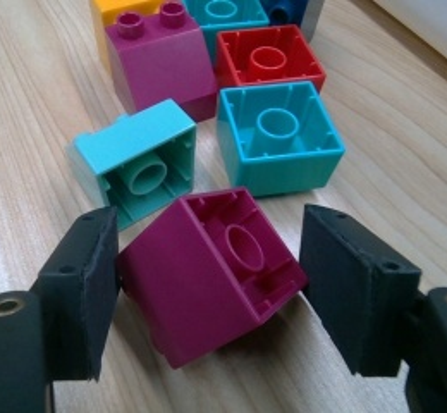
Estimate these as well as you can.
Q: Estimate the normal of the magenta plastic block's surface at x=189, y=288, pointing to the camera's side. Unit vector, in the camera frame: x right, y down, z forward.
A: [-0.56, 0.06, -0.82]
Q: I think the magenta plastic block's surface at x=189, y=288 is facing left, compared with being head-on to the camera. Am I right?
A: Yes
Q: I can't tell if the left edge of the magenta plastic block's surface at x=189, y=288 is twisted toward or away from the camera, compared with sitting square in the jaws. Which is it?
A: Away
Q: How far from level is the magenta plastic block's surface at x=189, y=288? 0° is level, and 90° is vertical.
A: 53 deg
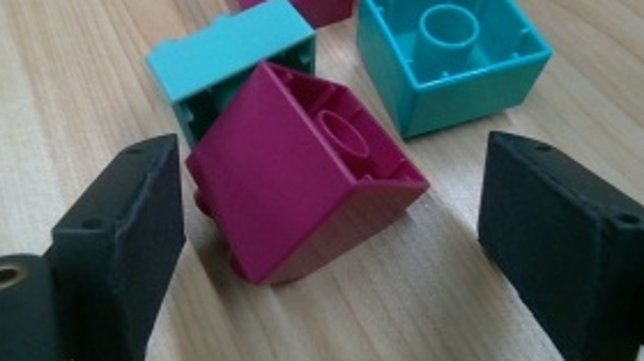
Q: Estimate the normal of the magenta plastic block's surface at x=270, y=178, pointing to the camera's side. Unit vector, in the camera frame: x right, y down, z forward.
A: [-0.54, 0.04, -0.84]
